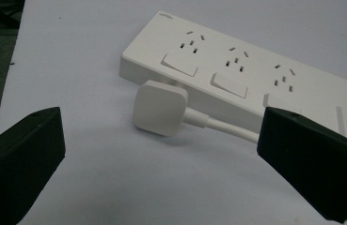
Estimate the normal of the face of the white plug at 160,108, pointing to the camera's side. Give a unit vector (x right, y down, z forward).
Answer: (-0.13, 0.40, -0.91)
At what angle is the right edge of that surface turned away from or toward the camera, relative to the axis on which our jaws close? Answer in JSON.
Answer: {"direction": "toward", "degrees": 14}
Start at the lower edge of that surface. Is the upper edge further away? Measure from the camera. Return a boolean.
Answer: false
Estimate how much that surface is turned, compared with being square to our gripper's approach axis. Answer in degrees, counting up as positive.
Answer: -7
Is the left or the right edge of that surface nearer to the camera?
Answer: right
